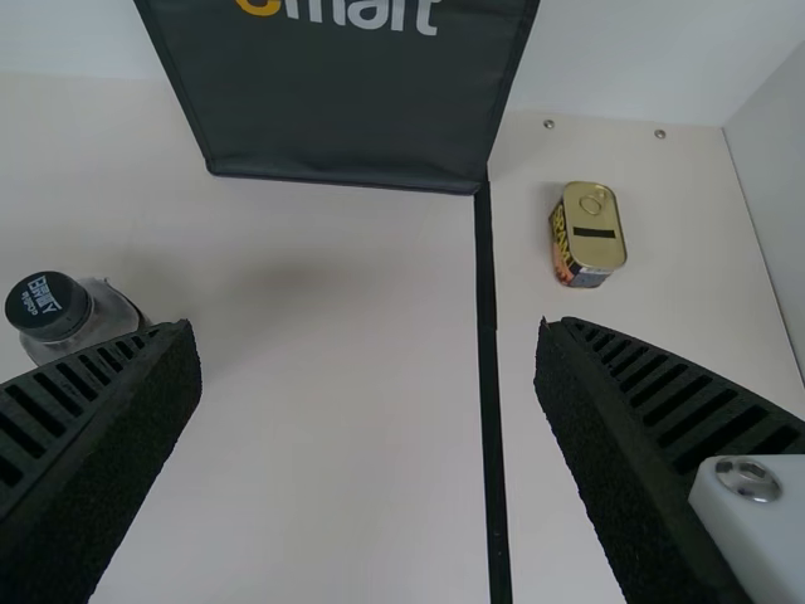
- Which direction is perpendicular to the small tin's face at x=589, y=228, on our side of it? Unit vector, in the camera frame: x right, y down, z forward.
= [0.04, -0.44, -0.90]
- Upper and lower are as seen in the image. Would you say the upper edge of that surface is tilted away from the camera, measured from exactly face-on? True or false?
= True
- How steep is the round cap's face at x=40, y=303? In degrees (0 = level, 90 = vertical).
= 1°
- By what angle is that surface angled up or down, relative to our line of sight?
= Up by 29°
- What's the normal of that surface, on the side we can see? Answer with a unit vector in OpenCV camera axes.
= [0.08, -0.44, -0.90]
